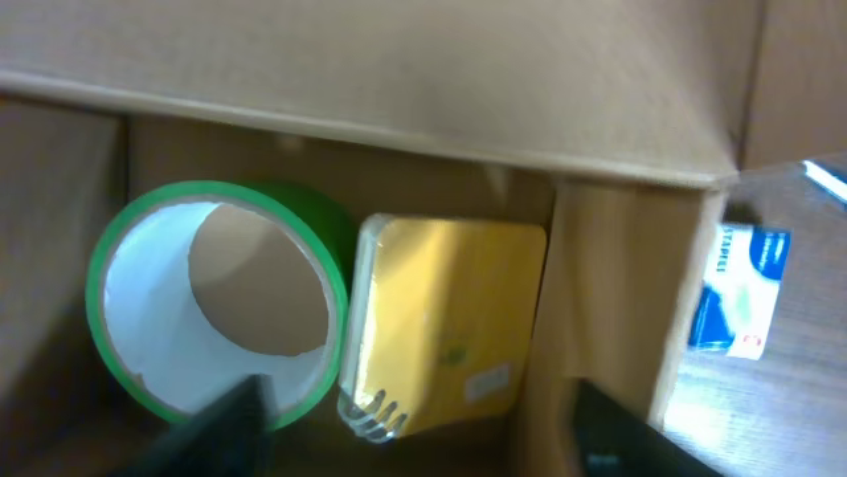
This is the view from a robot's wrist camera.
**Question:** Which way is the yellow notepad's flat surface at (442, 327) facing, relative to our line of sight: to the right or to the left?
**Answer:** To the right

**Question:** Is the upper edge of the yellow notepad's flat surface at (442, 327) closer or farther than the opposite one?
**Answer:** Closer

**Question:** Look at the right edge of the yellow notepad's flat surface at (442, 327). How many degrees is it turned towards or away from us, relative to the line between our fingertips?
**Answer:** Away from us by 34 degrees

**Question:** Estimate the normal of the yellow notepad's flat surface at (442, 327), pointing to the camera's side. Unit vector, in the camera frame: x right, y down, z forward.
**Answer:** (0.56, 0.17, -0.81)

